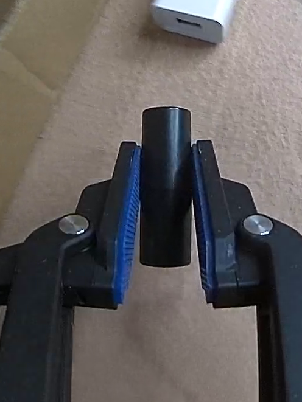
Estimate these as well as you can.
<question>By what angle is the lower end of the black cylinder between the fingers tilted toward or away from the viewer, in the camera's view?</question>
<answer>Away from the viewer by 4°.</answer>
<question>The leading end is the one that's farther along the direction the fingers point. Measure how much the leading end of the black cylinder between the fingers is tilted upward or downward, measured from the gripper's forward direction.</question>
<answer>Upward by 59°.</answer>
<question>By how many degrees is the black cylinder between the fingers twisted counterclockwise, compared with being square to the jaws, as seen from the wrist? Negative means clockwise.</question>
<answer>-2</answer>
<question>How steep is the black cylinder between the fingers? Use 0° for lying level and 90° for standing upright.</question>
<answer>9°.</answer>
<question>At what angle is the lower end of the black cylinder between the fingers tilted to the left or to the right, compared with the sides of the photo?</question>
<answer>To the left by 2°.</answer>
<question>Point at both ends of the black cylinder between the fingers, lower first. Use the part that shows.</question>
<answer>(162, 266) and (168, 107)</answer>
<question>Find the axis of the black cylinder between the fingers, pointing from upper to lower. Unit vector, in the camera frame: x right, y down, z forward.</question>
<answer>(-0.04, 0.99, 0.10)</answer>
